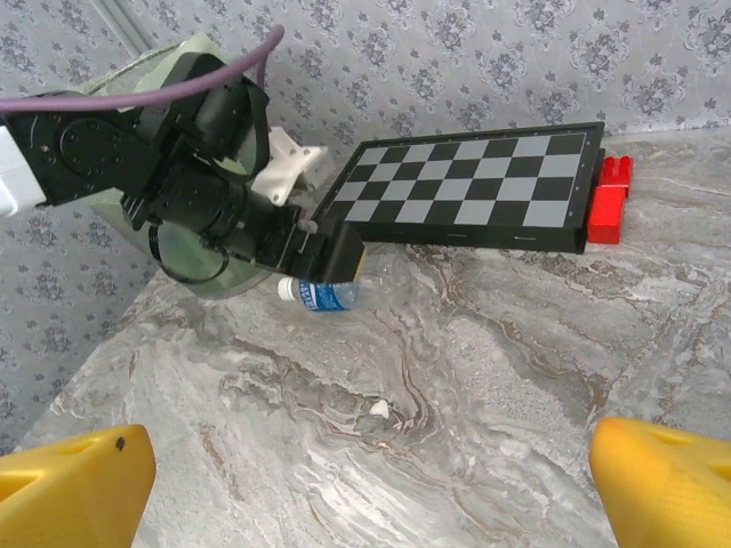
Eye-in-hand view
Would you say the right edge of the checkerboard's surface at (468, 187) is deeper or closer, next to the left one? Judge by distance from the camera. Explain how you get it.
Normal (right, down, forward): [-0.38, -0.63, -0.68]
Result: closer

